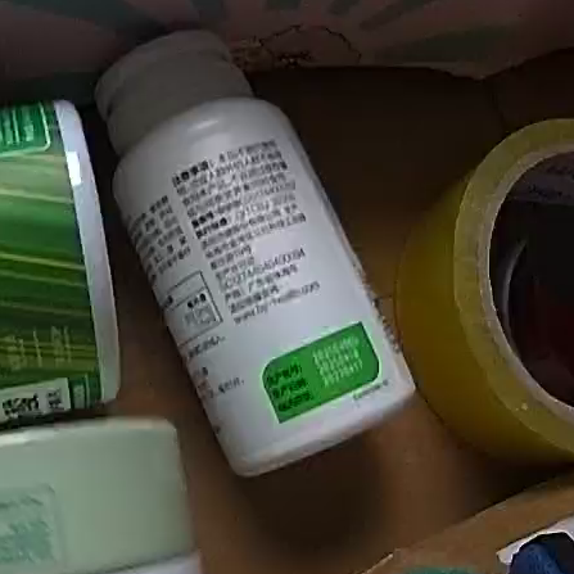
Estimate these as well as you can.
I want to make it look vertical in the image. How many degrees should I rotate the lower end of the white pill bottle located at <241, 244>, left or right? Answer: turn it 24° left
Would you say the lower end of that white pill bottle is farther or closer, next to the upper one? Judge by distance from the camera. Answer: closer
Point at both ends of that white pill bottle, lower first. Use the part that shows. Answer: <328, 447> and <149, 42>
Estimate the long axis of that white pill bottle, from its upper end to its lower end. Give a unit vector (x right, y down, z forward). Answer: (0.40, 0.89, -0.20)
